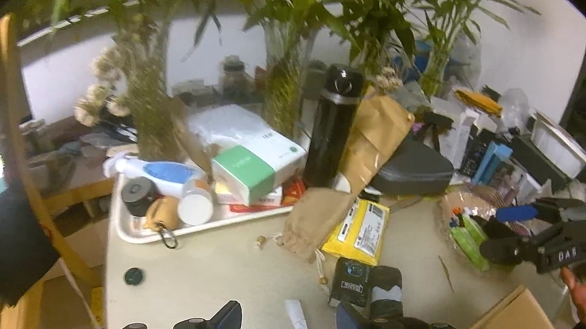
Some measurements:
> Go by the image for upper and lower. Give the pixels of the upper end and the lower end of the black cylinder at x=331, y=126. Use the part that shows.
x=347, y=65 and x=315, y=188
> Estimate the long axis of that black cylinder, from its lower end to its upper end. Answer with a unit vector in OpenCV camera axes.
x=0.15, y=-0.82, z=-0.55
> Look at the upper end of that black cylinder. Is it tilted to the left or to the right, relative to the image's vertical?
To the right
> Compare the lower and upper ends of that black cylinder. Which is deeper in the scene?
The lower end
